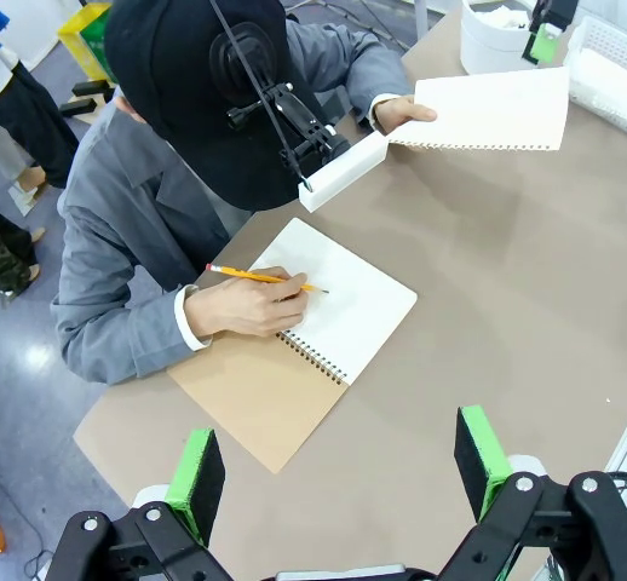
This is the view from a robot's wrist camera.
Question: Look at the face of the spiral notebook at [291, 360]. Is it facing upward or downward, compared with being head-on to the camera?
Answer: Up.

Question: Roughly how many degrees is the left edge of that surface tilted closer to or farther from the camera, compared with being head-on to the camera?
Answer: Farther by 13 degrees.

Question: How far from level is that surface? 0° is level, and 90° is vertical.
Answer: 1 degree.

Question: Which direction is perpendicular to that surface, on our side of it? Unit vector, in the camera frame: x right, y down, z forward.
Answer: (-0.18, -0.35, -0.92)

